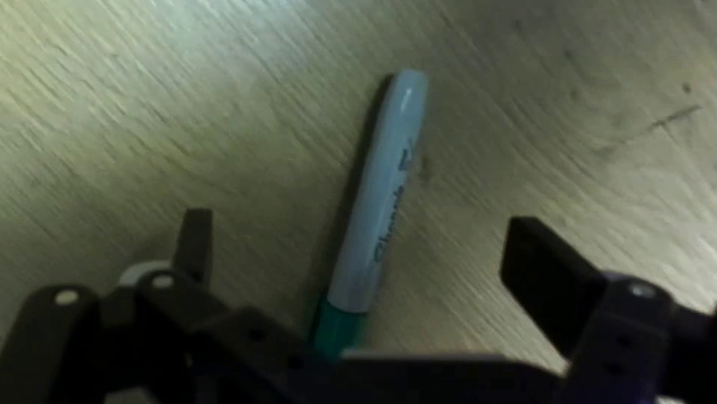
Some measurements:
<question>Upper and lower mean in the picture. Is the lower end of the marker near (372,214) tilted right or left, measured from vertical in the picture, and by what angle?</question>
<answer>16 degrees left</answer>
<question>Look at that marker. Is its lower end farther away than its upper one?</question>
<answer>yes</answer>
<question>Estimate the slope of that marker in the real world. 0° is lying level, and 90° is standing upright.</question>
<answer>0 degrees</answer>
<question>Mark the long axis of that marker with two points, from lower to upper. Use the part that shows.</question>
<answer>(330,357) and (415,70)</answer>
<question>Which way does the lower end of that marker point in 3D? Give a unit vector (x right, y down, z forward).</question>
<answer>[-0.27, 0.95, 0.17]</answer>
